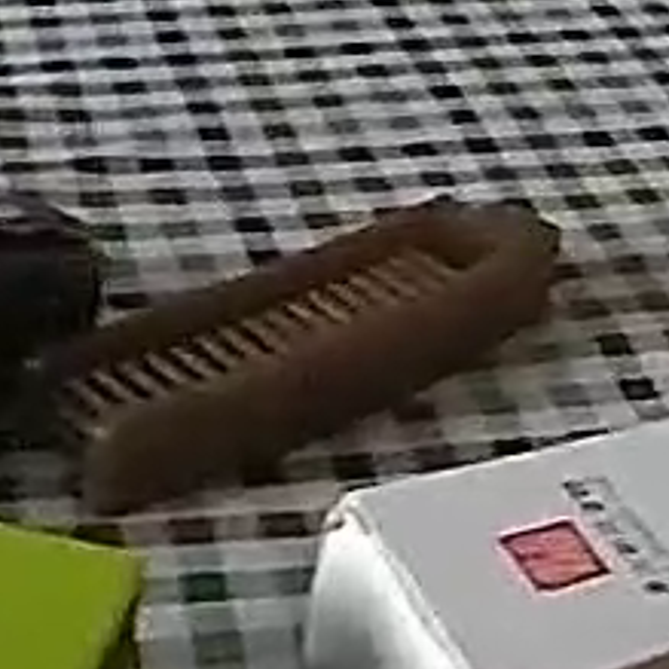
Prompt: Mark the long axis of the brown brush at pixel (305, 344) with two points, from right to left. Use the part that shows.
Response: (554, 229) and (50, 448)

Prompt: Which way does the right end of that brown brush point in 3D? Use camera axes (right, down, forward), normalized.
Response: (0.73, -0.29, 0.62)

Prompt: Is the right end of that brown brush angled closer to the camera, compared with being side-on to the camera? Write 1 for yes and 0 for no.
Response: 0

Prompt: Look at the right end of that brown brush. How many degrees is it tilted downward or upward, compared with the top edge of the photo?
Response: up by 23 deg

